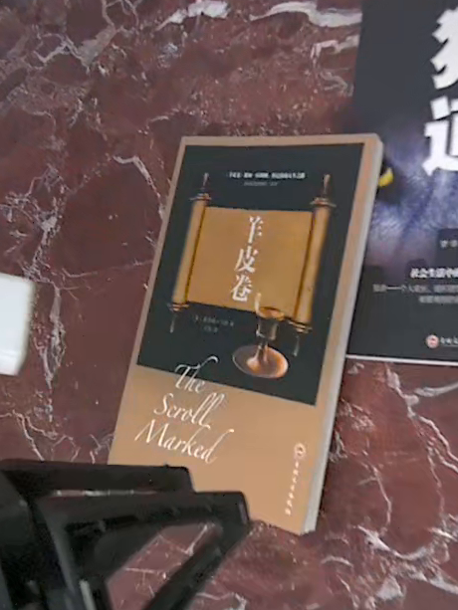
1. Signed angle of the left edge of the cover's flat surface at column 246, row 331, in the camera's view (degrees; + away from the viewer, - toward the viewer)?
35
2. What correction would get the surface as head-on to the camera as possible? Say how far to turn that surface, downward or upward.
Turn it down by 13°.
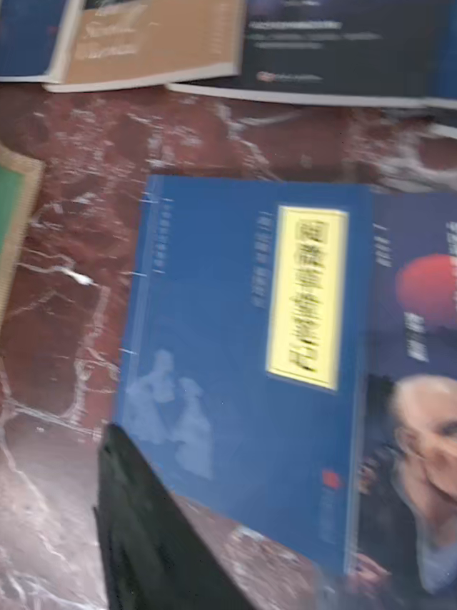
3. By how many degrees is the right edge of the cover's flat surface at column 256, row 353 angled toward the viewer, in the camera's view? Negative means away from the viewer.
8
